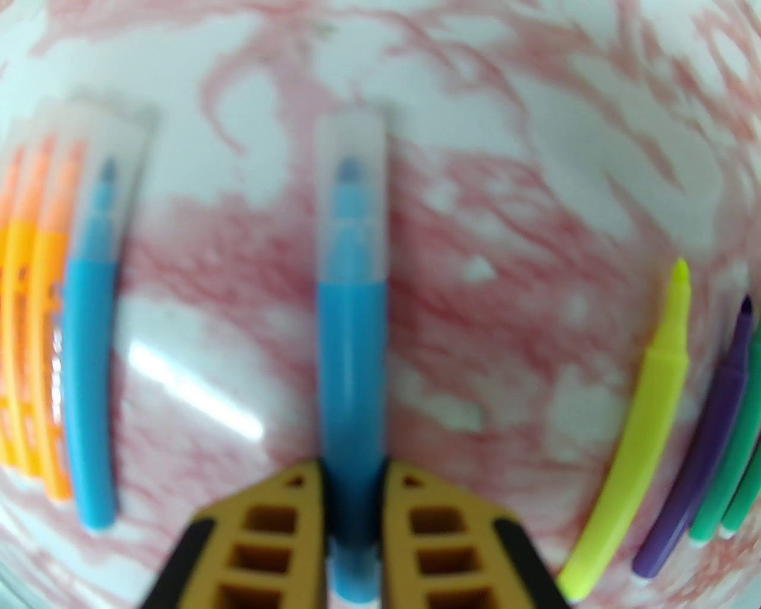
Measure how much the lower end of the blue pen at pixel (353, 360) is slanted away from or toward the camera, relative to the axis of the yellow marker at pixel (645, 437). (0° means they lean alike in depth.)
toward the camera by 1 deg
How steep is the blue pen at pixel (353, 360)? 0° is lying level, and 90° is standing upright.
2 deg
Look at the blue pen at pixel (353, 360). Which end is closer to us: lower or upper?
the upper end
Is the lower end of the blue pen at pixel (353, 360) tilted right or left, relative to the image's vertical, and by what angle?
0 deg
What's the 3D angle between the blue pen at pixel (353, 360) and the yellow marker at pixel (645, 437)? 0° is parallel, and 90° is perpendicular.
7 deg
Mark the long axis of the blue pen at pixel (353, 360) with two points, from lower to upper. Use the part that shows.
(352, 602) and (354, 109)
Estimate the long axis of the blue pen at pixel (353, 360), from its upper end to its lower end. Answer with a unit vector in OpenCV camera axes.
[-0.01, 1.00, 0.10]
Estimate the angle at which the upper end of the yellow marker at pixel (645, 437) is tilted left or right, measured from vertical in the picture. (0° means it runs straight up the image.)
right by 19 deg
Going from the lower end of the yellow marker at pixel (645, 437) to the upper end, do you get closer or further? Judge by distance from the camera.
closer
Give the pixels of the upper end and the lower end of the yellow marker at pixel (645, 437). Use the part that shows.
(682, 259) and (564, 598)
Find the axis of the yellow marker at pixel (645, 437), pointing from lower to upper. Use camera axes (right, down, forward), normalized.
[0.14, -0.99, -0.11]
